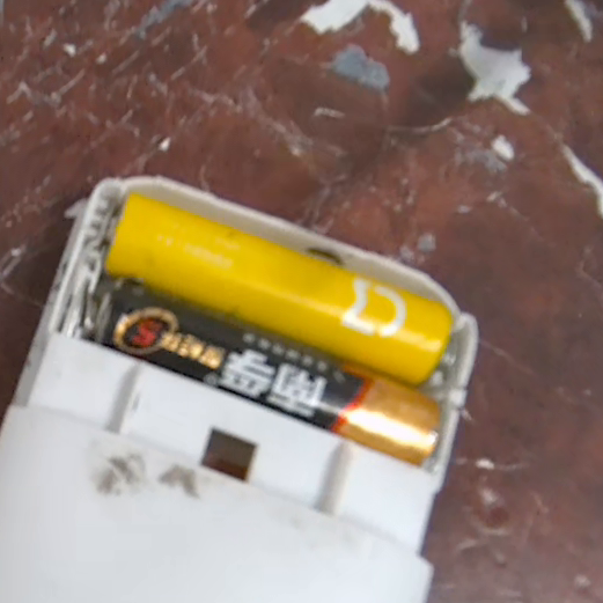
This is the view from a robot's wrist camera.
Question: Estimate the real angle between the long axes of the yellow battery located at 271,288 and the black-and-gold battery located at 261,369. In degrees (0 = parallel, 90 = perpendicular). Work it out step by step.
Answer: Ends: right 442,355; left 117,227
Axis, left to right (right, down, forward): x=0.90, y=0.38, z=0.22
Other ends: right 439,440; left 100,305
Other axis, left to right: x=0.90, y=0.38, z=0.20
Result: 1 degree

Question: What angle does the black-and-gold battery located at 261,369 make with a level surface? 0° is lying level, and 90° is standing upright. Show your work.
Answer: Ends: right 439,440; left 100,305
Axis, left to right (right, down, forward): x=0.90, y=0.38, z=0.20
Up: x=0.36, y=-0.33, z=-0.87
Result: 1 degree

